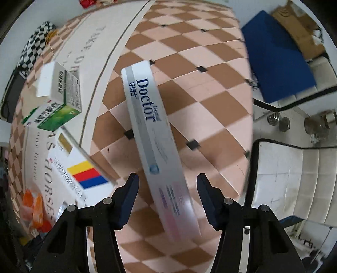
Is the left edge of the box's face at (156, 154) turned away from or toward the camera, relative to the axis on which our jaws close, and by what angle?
0°
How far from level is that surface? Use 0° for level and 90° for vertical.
2°
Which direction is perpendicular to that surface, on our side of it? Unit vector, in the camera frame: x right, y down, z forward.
[0.00, -0.12, -0.99]
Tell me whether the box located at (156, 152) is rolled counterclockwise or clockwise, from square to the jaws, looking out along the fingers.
counterclockwise
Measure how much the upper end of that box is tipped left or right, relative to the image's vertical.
15° left
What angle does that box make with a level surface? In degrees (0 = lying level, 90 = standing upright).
1°
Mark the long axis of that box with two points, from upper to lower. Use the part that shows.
(135, 62) and (182, 240)
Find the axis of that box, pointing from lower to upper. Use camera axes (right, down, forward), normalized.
[-0.26, -0.96, 0.12]
